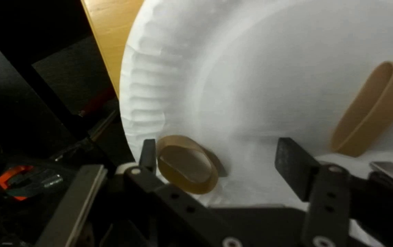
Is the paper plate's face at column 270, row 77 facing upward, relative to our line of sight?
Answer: nope
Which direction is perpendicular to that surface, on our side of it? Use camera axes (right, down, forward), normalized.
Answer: [-0.08, 0.52, -0.85]
